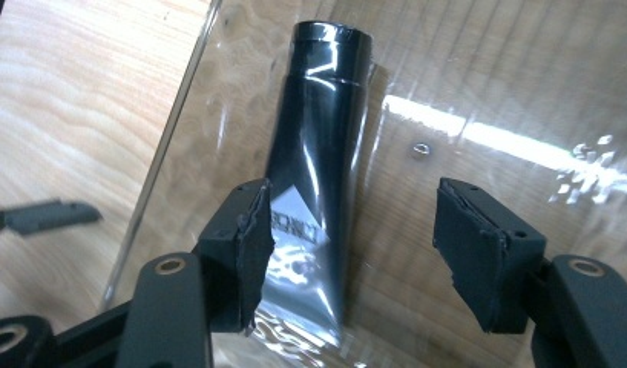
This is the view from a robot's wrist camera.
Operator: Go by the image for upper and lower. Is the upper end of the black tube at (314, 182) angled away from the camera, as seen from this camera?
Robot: No
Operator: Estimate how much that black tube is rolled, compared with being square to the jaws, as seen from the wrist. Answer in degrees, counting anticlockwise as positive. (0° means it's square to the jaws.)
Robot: -5
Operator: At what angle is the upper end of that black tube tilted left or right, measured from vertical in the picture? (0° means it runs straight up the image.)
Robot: 5° right
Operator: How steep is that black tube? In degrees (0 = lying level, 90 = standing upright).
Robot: 8°
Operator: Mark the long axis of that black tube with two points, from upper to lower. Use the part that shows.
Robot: (327, 22) and (300, 342)
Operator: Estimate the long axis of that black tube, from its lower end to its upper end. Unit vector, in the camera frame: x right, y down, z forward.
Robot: [0.08, -0.99, -0.15]
